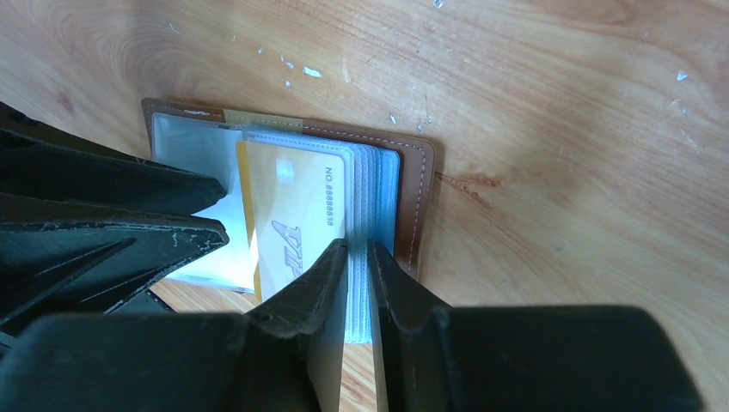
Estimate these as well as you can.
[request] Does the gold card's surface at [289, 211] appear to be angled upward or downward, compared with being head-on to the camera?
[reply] Down.
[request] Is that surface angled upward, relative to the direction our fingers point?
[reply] Yes.
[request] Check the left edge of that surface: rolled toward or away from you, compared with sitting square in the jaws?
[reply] Away.
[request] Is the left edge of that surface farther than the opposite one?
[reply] Yes.
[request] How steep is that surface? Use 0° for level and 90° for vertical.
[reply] 3°.
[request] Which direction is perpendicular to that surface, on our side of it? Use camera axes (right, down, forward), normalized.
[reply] [-0.43, 0.35, -0.83]
